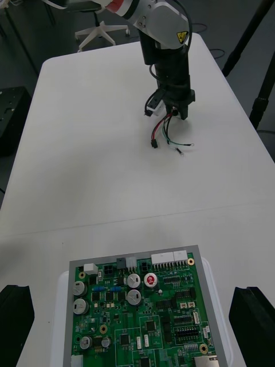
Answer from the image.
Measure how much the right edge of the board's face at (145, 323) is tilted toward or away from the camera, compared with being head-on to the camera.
5 degrees toward the camera

